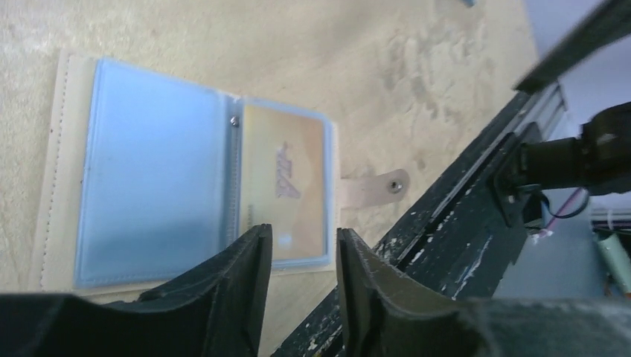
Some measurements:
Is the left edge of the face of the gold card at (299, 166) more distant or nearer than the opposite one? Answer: Nearer
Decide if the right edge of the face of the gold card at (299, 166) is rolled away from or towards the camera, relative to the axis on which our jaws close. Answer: Away
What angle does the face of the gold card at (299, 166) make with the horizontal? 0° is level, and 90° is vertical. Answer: 4°
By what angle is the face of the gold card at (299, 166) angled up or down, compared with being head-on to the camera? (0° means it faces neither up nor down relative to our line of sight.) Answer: 7° up
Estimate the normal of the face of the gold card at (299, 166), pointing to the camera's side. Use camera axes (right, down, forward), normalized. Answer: x=0.58, y=-0.07, z=-0.81
